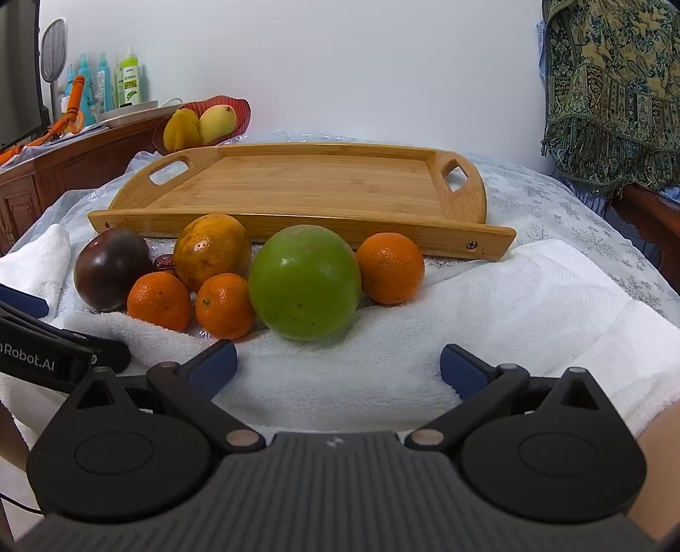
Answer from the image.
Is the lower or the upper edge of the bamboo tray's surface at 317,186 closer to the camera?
lower
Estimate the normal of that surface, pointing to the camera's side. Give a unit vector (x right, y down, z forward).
[0.00, -0.82, -0.57]
